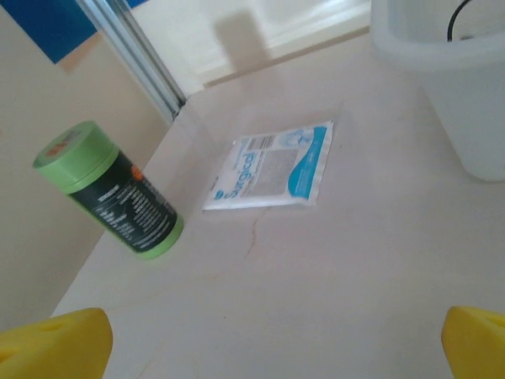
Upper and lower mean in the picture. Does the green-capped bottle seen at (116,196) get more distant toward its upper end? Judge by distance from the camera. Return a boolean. false
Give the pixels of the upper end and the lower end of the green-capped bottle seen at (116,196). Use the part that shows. (58,136) and (167,249)
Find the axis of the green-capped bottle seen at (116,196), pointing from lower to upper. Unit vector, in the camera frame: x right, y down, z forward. (-0.41, -0.70, -0.59)
